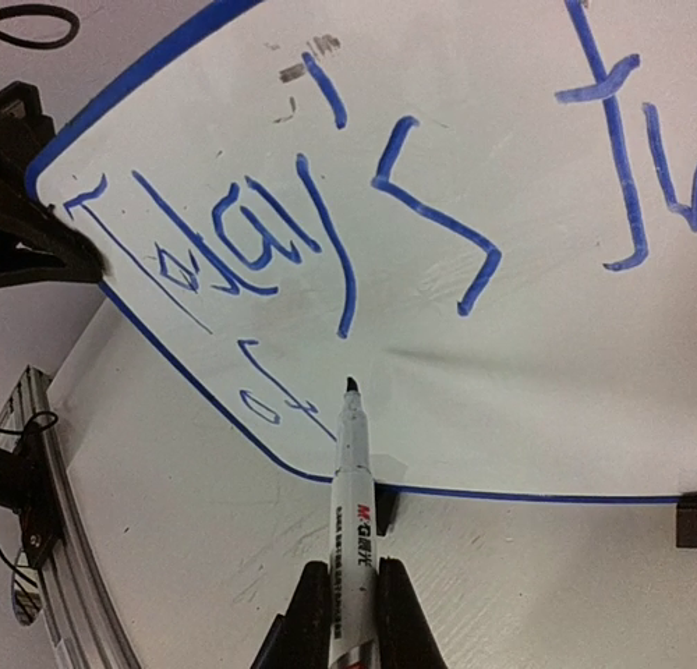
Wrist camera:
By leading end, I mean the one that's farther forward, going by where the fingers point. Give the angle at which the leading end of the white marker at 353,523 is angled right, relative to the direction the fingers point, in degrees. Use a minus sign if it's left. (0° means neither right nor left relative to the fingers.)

0

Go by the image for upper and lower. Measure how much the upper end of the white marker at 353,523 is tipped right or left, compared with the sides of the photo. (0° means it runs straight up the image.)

0 degrees

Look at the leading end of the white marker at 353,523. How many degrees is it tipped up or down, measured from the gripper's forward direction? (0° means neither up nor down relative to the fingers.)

10 degrees up

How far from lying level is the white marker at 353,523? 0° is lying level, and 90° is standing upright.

18 degrees

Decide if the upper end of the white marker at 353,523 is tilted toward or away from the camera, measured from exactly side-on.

Away from the camera

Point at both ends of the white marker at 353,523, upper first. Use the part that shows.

353,378 and 354,668

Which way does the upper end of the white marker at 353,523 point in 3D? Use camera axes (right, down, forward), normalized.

x=0.01, y=-0.58, z=0.81

